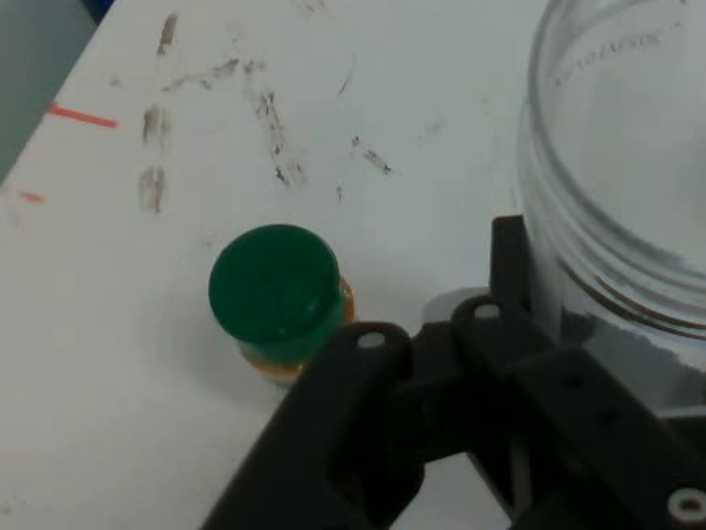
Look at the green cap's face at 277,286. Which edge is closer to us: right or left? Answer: Right
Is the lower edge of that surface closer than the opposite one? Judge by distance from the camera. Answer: Yes
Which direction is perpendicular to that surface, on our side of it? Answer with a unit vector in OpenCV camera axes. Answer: x=-0.23, y=-0.34, z=-0.91
